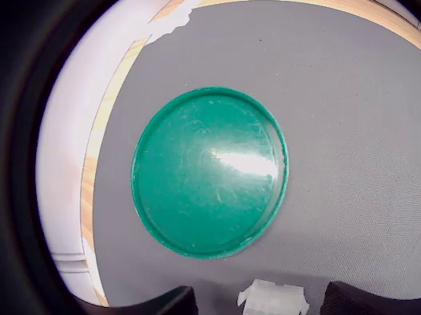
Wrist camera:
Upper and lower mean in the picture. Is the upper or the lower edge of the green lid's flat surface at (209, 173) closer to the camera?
lower
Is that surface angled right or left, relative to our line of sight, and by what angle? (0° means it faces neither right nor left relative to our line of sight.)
left by 21 degrees
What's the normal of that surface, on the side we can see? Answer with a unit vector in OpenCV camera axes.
[-0.36, -0.21, -0.91]
